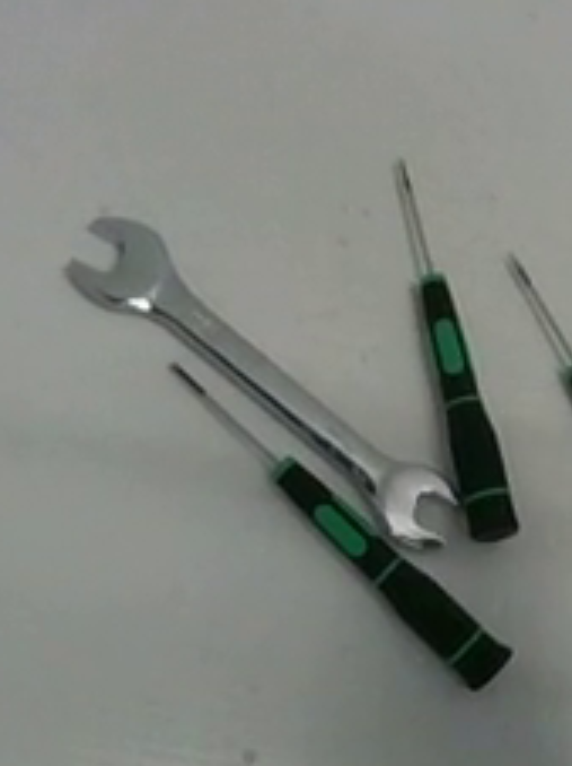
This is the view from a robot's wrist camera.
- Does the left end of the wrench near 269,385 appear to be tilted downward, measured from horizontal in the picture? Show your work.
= Ends: left 85,230; right 447,534
Result: Nope.
